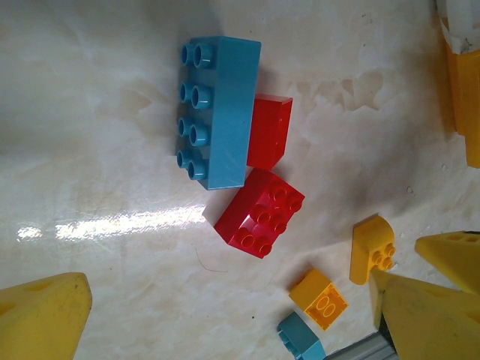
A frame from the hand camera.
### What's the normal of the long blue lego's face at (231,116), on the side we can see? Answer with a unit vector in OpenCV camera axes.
[0.45, 0.36, -0.81]

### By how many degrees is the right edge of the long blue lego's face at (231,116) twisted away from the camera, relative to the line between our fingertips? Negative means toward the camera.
27

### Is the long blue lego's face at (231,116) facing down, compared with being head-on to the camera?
Yes.

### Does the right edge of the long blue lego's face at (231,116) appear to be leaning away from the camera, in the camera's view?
Yes.

